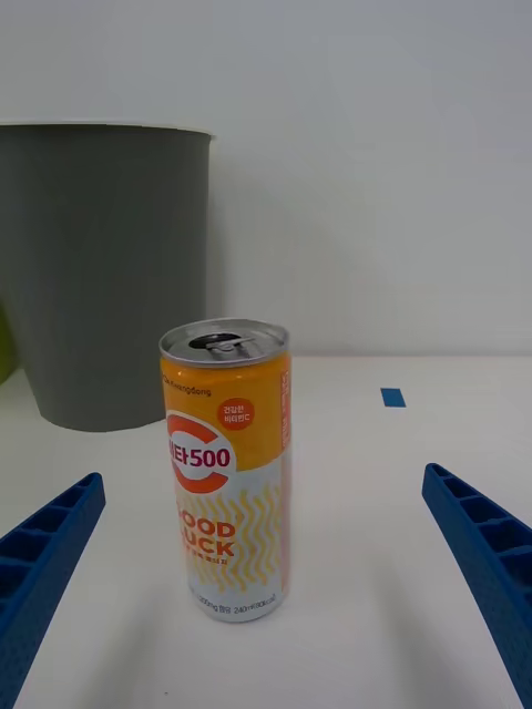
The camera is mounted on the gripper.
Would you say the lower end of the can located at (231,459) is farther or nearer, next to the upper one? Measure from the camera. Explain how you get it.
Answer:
Ends: lower (240,621); upper (223,318)
Axis, upper to lower (right, down, forward): (0.02, 0.94, 0.35)
Result: farther
